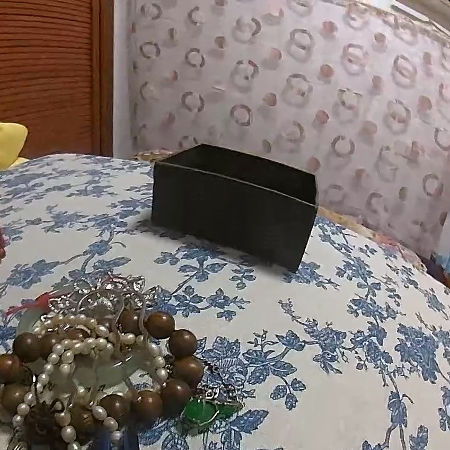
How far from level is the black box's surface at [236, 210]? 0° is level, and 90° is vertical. 88 deg
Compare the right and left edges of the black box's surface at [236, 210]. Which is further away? the left edge
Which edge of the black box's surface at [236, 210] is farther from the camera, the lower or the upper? the lower edge
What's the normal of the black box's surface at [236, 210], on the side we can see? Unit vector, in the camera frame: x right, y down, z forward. (-0.26, 0.36, -0.89)
